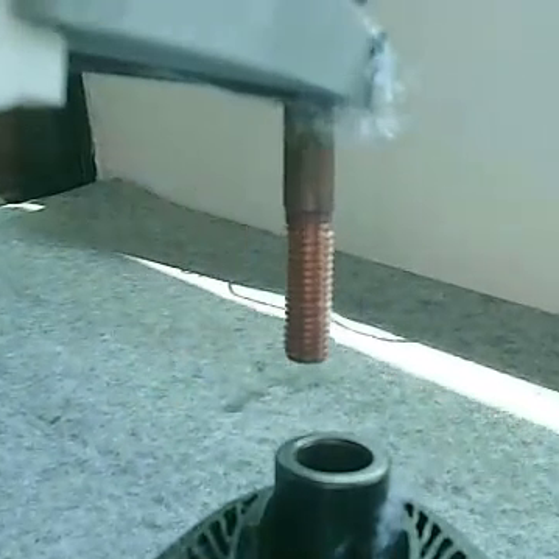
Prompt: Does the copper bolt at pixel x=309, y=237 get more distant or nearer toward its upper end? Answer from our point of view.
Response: nearer

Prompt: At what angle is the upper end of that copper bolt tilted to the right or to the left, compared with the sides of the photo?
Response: 0 degrees

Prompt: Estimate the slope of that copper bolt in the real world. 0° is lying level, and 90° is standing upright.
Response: 82 degrees

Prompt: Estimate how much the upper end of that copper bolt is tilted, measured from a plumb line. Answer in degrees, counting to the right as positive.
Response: 1

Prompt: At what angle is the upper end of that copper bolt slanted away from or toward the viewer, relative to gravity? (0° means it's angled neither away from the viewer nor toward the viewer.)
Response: 8 degrees away

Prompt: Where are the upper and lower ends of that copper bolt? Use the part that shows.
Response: x=307, y=104 and x=310, y=362

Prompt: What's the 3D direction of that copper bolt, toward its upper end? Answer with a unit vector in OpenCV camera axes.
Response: [-0.01, -0.97, -0.26]

